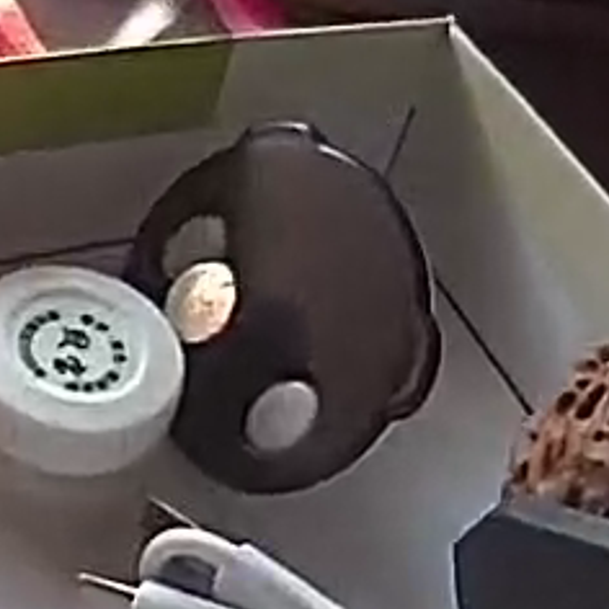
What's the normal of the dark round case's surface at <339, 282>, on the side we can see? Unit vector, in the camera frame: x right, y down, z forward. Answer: (-0.45, -0.24, -0.86)
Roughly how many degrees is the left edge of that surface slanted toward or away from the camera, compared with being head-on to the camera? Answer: away by 26°
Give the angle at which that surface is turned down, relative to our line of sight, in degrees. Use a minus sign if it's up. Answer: -16
